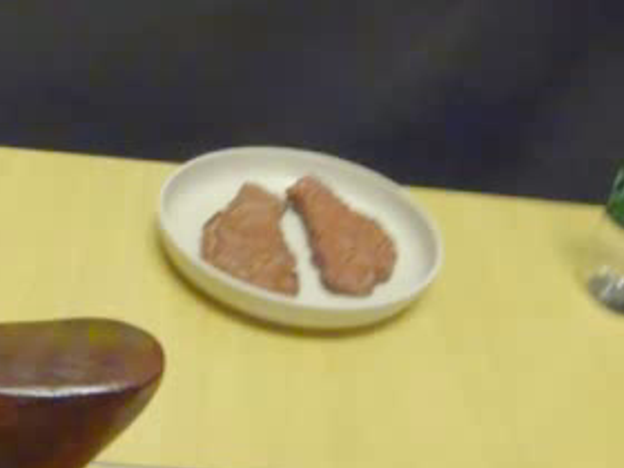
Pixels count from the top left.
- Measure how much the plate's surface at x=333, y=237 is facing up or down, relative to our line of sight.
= 53 degrees up
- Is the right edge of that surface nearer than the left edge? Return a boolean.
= False
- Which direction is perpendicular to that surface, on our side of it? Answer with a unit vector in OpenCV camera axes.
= (0.16, -0.79, -0.60)
